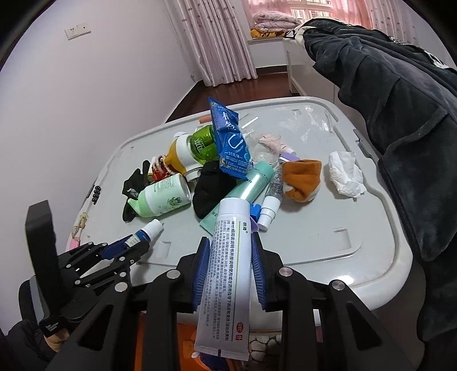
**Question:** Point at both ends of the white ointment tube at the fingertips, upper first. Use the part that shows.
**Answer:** (234, 197) and (221, 359)

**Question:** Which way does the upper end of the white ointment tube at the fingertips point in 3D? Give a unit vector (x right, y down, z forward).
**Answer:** (0.08, -0.71, 0.70)

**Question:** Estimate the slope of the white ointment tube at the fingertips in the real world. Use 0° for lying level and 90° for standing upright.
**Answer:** 5 deg

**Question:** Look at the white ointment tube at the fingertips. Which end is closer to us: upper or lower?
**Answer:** lower

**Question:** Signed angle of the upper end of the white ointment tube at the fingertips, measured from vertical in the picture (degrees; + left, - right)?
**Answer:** -5

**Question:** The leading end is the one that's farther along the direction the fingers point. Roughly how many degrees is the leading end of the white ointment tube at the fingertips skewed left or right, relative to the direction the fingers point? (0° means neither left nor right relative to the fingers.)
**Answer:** right by 5 deg

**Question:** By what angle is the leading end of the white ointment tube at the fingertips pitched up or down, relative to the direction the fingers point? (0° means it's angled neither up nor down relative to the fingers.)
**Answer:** up by 35 deg

